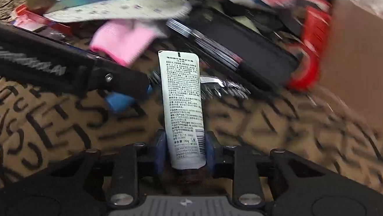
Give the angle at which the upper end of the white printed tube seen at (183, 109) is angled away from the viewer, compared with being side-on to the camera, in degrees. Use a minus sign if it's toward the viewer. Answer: 20
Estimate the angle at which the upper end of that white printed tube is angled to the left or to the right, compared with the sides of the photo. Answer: 3° left
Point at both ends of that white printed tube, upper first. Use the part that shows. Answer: (180, 49) and (187, 169)
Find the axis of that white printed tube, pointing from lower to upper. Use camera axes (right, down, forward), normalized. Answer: (-0.07, -0.95, 0.32)
